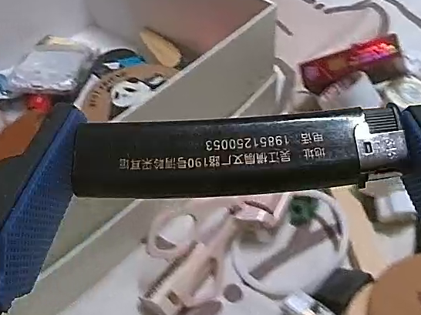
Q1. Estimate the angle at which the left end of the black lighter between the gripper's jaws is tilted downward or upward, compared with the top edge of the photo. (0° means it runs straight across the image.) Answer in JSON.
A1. {"direction": "down", "degrees": 6}

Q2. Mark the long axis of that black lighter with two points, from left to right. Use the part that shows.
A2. (69, 167) and (407, 134)

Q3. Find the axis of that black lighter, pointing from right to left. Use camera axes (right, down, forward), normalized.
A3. [-1.00, 0.09, 0.01]

